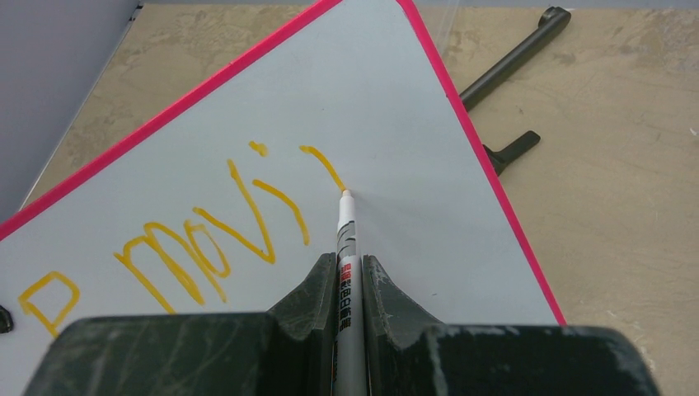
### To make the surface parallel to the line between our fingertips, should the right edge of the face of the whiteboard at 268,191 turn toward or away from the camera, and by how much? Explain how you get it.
Normal (right, down, forward): (0.10, 0.30, -0.95)
Line between the fingertips: (1.00, 0.00, -0.01)
Result: Turn it 7 degrees toward the camera.

